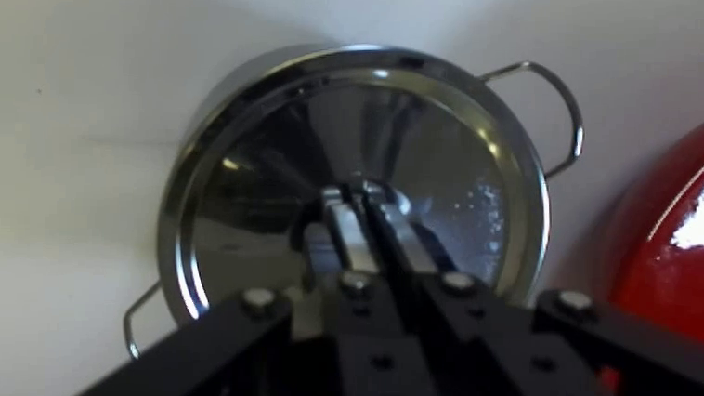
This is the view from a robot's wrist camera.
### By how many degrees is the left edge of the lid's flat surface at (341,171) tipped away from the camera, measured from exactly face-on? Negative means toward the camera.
-11

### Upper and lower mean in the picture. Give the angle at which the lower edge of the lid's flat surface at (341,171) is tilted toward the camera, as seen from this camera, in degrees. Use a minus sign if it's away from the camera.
-12

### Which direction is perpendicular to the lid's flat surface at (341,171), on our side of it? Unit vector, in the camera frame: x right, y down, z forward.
[0.20, 0.24, -0.95]

